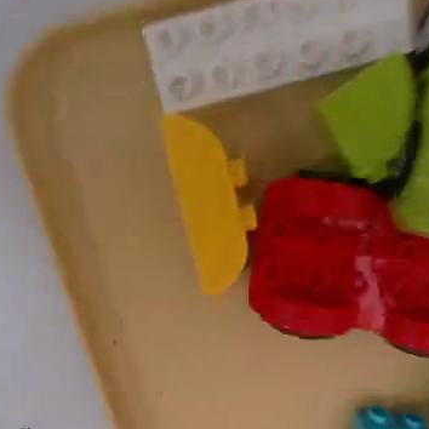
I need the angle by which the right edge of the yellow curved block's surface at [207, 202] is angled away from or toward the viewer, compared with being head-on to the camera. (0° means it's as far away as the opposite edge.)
toward the viewer by 8 degrees
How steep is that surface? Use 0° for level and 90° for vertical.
1 degree
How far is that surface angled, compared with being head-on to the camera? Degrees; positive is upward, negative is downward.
-3
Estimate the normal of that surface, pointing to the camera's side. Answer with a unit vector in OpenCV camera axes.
[-0.13, 0.08, -0.99]
